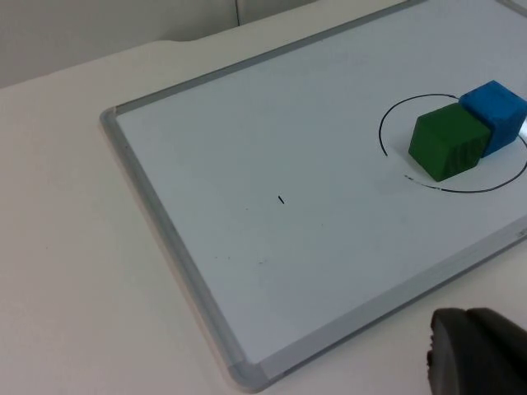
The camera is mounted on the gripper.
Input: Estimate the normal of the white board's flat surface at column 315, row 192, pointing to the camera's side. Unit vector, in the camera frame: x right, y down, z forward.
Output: x=-0.06, y=-0.66, z=-0.75
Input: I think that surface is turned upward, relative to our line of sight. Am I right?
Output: yes
